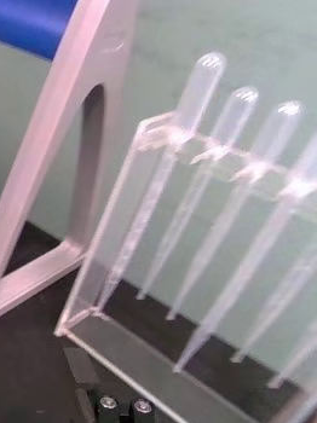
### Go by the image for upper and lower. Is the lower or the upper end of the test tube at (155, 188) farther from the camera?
the lower end

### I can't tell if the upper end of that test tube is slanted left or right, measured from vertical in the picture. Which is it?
right

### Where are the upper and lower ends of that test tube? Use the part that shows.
(217, 53) and (99, 309)

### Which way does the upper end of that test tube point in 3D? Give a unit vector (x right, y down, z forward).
x=0.36, y=-0.83, z=-0.42

